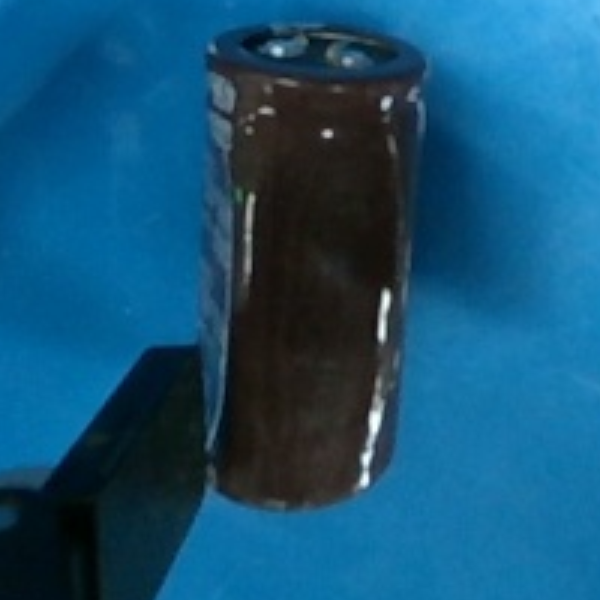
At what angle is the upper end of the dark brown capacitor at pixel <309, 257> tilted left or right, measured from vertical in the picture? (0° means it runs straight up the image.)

1 degree right

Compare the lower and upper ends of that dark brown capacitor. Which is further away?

Lower

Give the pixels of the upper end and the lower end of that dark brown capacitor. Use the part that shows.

<315, 27> and <303, 505>

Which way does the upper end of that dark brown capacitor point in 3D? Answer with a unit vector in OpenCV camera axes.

(0.00, -0.90, -0.44)

